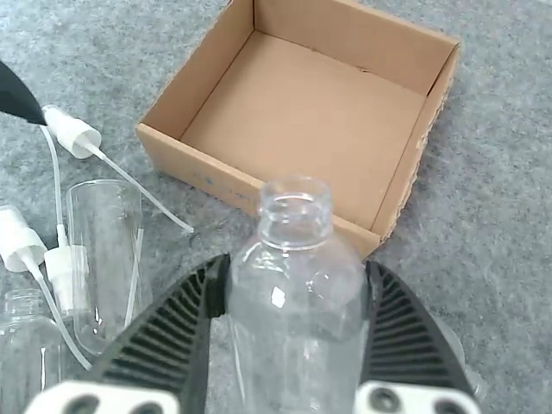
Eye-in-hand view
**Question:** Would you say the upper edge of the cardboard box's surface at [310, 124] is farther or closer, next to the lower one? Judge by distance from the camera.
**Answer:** Farther

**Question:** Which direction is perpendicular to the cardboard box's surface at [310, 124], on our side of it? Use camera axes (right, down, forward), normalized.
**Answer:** (-0.01, -0.40, -0.92)

